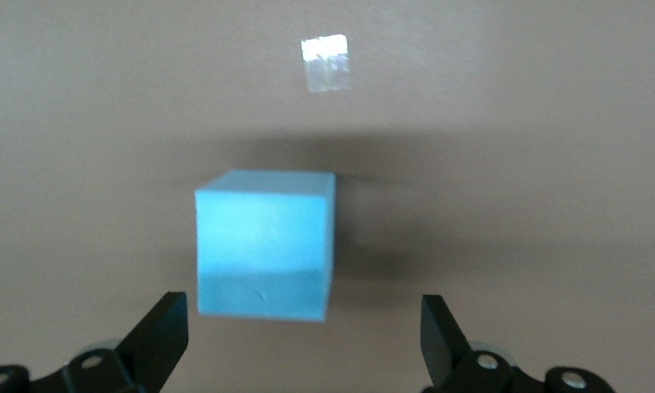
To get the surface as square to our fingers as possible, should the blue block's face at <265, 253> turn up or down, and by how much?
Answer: Turn it up by 1°.
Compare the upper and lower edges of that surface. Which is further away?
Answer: Lower.
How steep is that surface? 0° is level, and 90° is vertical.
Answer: 4°.
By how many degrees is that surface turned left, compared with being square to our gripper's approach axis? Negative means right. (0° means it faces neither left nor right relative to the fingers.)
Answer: 2
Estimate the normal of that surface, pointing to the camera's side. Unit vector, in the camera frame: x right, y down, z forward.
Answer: (-0.04, 0.21, -0.98)
